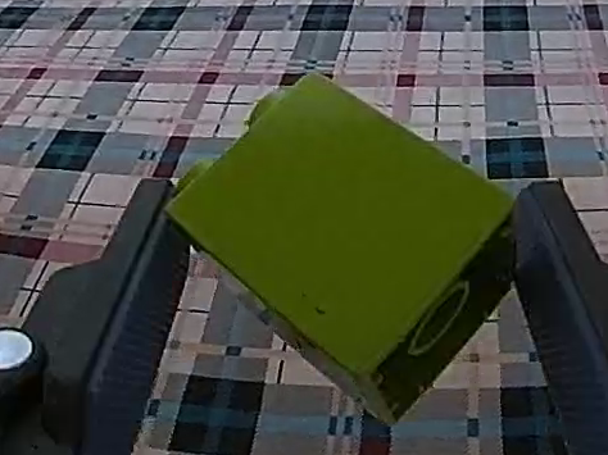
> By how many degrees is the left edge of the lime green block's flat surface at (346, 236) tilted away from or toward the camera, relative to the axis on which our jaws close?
Away by 9 degrees
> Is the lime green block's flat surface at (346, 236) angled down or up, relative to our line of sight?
Up
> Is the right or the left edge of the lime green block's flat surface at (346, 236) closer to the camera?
Right
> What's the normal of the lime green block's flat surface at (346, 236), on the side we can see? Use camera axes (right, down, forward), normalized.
x=-0.20, y=-0.40, z=-0.90
